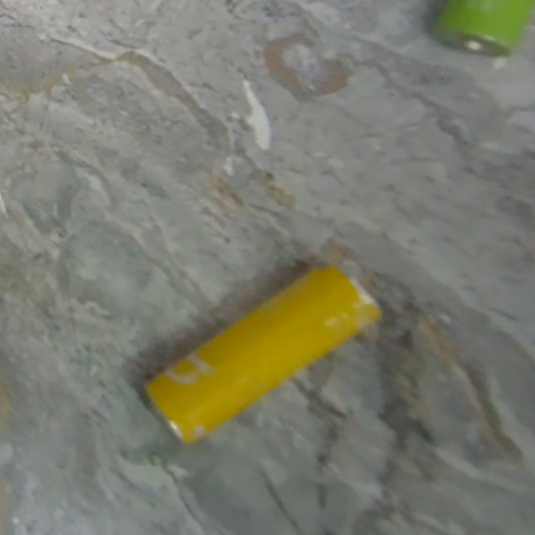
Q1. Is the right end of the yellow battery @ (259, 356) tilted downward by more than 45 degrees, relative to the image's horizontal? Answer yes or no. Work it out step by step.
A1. Ends: right (360, 287); left (164, 419)
Result: no

